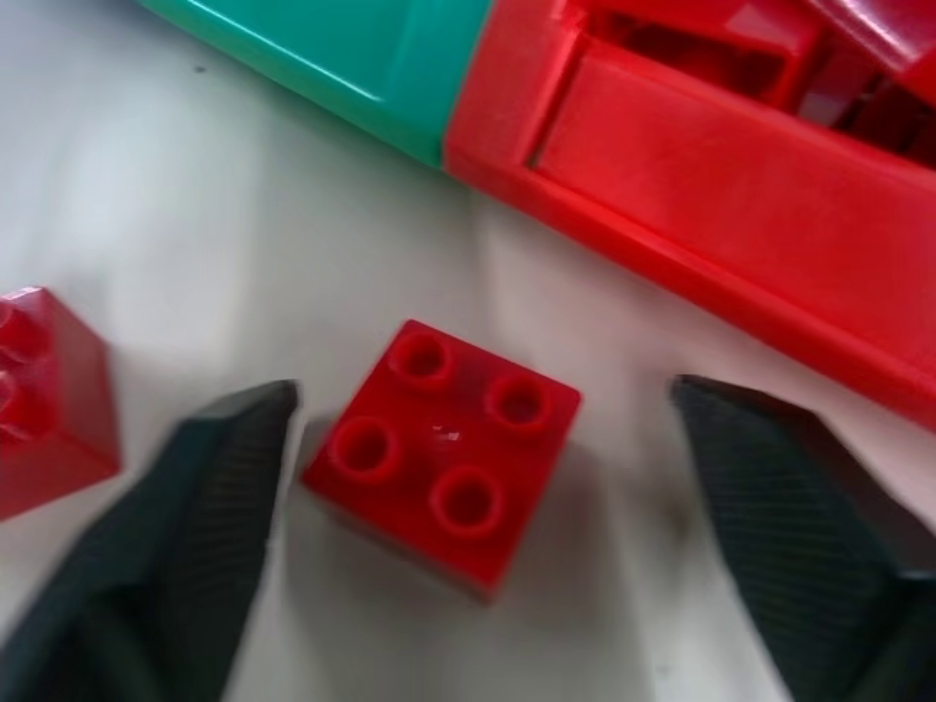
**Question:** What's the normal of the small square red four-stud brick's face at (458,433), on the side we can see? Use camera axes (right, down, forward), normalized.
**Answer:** x=0.02, y=-0.44, z=-0.90

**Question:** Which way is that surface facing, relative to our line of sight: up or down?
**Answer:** Up.

